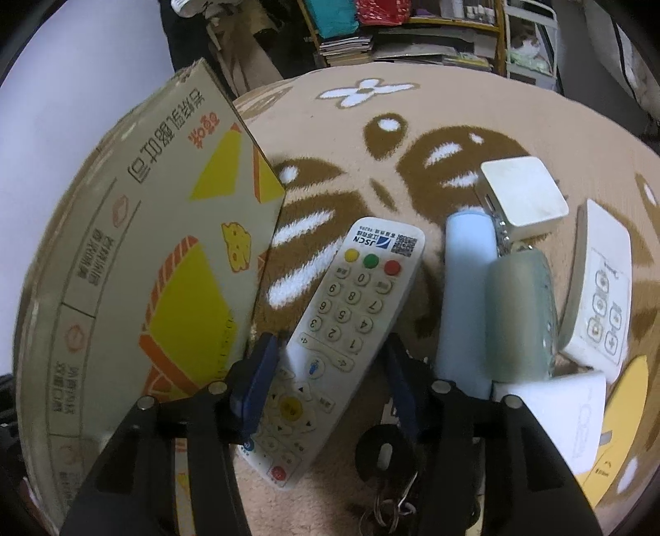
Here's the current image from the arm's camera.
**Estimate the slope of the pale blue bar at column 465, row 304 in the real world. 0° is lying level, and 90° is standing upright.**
2°

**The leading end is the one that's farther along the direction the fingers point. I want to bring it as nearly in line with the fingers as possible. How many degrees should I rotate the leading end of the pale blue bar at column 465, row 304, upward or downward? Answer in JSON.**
{"turn": "down", "degrees": 53}

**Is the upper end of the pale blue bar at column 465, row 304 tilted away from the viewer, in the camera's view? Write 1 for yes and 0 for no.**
1

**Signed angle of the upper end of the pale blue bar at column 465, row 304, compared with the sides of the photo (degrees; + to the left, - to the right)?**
-3

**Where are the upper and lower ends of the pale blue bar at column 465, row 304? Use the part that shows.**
column 465, row 210 and column 453, row 397

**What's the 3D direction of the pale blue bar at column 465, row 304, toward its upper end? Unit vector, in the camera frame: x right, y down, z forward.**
[0.24, -0.89, 0.39]

